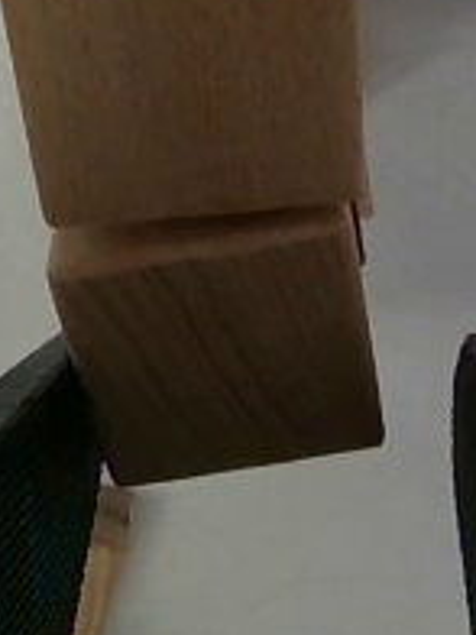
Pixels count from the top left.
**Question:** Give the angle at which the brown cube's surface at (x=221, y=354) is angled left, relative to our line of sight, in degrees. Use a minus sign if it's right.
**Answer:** 1

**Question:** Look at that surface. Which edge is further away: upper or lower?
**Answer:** Lower

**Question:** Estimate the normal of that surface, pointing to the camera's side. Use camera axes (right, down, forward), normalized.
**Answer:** x=-0.01, y=0.63, z=-0.78

